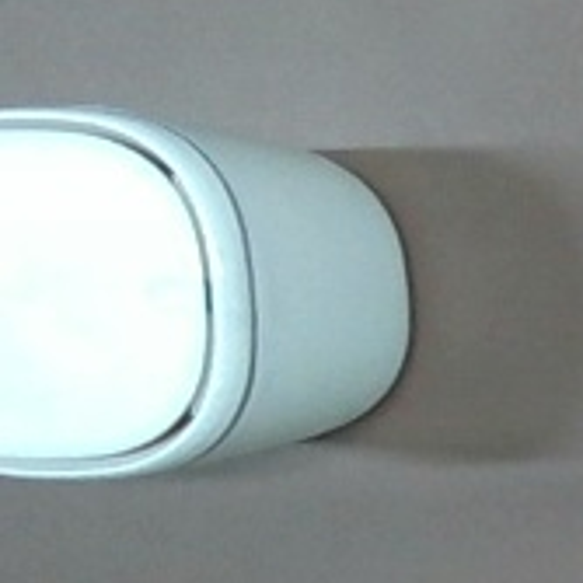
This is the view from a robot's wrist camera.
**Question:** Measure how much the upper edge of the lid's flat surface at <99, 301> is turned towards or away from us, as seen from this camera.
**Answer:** 2° towards.

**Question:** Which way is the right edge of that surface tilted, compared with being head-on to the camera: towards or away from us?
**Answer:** Towards.

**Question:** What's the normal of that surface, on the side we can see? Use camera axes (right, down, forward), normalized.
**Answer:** (-0.48, 0.01, -0.87)

